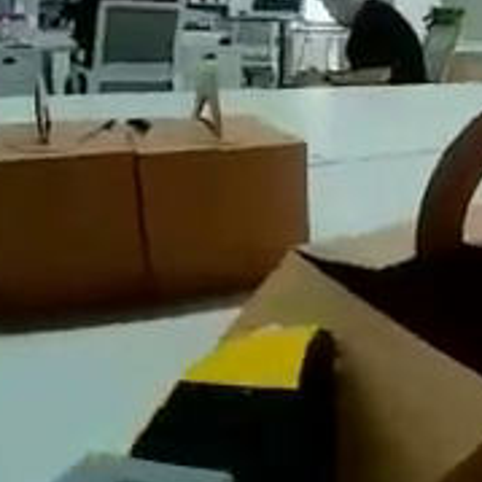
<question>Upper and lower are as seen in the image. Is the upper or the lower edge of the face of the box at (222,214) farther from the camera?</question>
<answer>The lower edge.</answer>
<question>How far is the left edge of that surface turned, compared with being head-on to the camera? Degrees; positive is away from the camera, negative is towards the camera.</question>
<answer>-15</answer>
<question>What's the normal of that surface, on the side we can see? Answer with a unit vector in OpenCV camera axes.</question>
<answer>x=0.28, y=0.35, z=-0.89</answer>
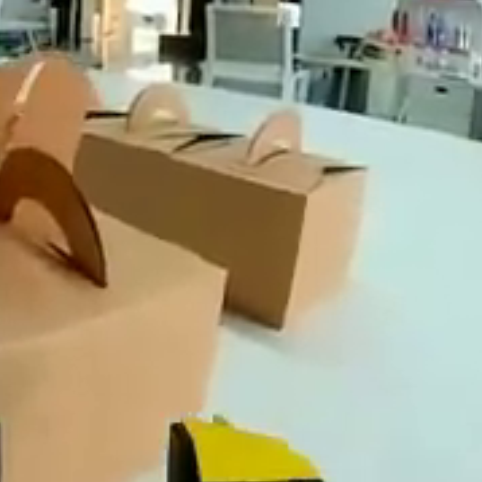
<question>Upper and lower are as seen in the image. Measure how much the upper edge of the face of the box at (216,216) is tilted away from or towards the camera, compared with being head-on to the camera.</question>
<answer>Towards the camera by 15°.</answer>
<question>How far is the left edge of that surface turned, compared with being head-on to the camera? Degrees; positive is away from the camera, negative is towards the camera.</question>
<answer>37</answer>
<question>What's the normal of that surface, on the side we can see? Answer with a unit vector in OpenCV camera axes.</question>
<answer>x=-0.55, y=0.24, z=-0.80</answer>
